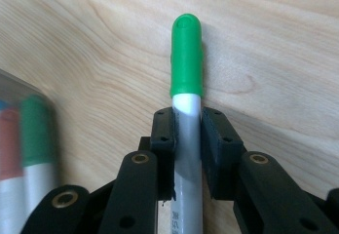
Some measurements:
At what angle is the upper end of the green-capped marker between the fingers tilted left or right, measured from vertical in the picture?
0 deg.
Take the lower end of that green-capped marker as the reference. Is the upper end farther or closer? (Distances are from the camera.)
Farther.
